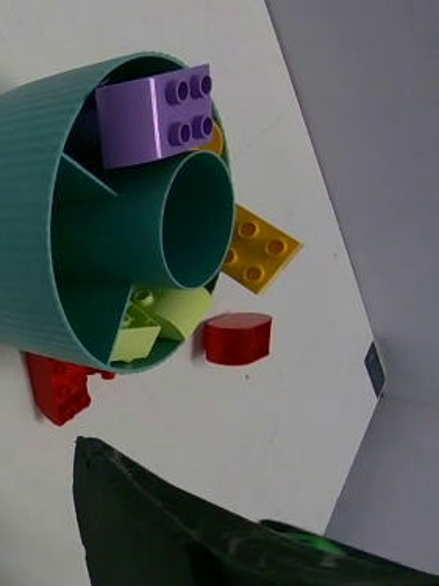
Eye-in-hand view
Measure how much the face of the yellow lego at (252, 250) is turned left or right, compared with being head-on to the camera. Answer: Left by 2°.
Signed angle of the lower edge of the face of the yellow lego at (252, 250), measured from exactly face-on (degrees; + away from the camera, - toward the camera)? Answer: -6
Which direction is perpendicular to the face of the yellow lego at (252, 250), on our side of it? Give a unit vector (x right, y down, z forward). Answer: x=-0.07, y=-0.05, z=-1.00
